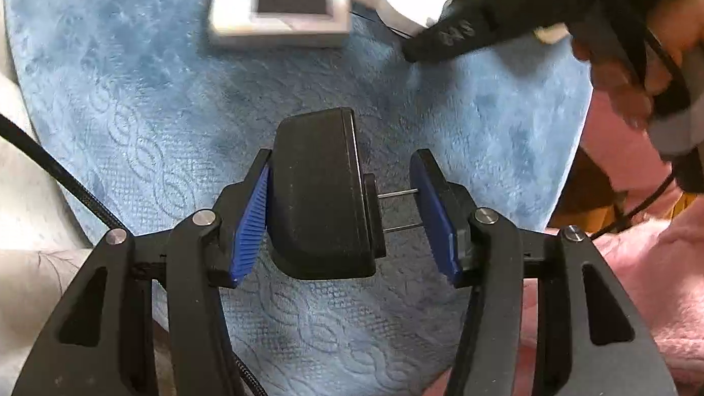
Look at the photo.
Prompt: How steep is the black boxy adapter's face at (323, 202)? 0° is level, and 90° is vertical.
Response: 12 degrees

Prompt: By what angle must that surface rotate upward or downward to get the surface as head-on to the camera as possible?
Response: turn it down by 6 degrees

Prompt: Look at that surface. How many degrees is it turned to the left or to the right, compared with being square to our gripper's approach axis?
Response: left by 4 degrees

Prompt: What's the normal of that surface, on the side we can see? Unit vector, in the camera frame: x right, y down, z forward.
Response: (-0.01, -0.11, -0.99)

